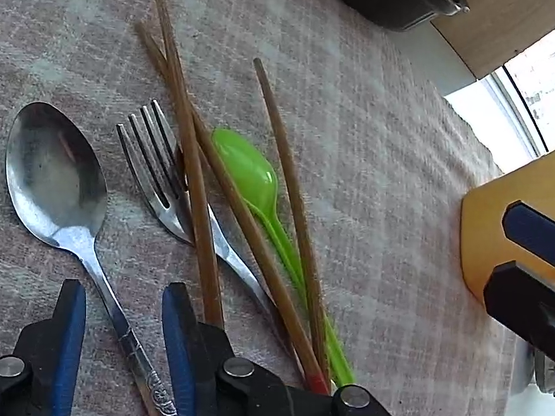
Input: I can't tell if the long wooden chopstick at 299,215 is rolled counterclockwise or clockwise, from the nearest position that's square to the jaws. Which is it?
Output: counterclockwise
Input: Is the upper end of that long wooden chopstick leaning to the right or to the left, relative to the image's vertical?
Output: to the left
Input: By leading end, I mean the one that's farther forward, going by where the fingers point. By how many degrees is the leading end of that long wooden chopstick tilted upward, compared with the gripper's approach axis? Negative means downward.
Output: 59
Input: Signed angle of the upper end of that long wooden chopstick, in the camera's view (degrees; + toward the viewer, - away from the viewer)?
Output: -9
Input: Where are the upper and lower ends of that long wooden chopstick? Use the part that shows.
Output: 256,58 and 322,376
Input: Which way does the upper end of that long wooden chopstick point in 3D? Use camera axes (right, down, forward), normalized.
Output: (-0.21, -0.96, 0.17)
